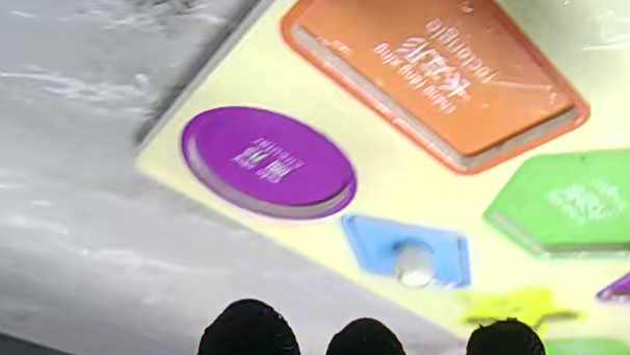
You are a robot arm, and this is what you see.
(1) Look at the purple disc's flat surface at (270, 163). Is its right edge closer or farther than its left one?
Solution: closer
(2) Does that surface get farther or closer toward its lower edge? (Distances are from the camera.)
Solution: farther
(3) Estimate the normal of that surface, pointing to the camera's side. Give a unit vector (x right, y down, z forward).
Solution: x=-0.17, y=0.82, z=-0.55
